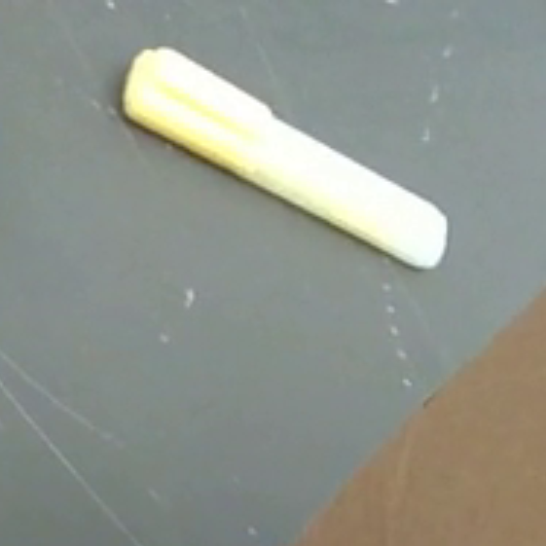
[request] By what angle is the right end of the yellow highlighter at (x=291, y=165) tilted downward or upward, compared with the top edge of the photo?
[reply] down by 29 degrees
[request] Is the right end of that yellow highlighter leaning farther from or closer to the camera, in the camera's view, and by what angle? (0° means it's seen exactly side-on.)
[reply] farther by 18 degrees
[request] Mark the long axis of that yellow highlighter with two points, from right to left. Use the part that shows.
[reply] (x=444, y=251) and (x=129, y=74)
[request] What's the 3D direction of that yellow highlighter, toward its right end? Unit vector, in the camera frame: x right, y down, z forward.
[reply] [0.85, 0.41, 0.33]
